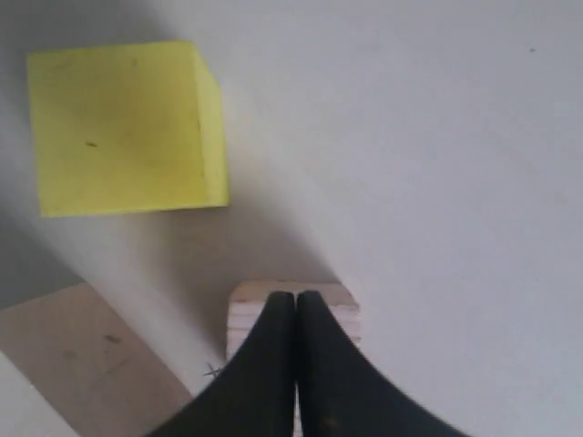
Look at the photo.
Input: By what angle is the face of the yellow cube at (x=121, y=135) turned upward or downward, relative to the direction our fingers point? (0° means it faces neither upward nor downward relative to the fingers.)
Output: 22 deg up.
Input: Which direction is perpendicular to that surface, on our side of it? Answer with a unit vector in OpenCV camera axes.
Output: [-0.01, 0.00, -1.00]
